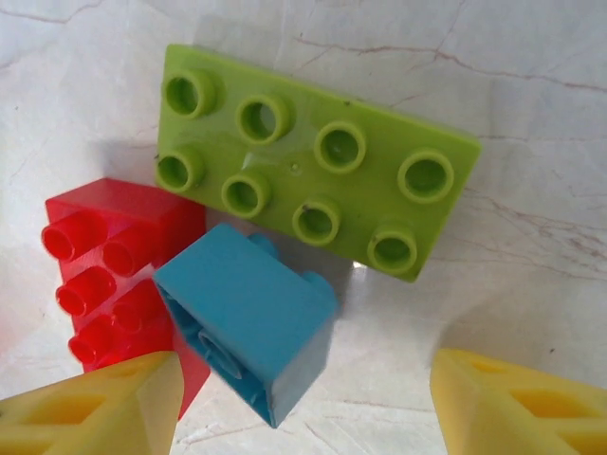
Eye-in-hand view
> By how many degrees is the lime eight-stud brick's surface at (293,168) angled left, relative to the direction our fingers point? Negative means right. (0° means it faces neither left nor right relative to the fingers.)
15
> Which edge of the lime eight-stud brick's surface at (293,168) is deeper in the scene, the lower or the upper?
Lower.
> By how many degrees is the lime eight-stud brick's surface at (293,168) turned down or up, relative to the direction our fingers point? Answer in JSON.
{"direction": "up", "degrees": 4}
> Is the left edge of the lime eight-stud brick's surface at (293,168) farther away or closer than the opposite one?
Farther away.
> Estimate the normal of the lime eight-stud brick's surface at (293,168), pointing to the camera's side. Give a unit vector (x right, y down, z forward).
[-0.26, 0.37, -0.89]
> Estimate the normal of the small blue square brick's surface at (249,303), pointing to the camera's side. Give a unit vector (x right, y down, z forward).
[0.15, -0.61, -0.77]
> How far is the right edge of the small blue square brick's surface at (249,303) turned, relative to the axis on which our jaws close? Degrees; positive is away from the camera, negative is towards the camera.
9
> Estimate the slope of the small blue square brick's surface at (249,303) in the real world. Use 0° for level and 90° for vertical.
66°.
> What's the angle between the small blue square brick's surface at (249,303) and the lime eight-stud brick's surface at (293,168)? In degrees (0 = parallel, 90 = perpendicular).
65°.
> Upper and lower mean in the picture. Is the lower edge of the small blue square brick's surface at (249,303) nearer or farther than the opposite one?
Nearer.
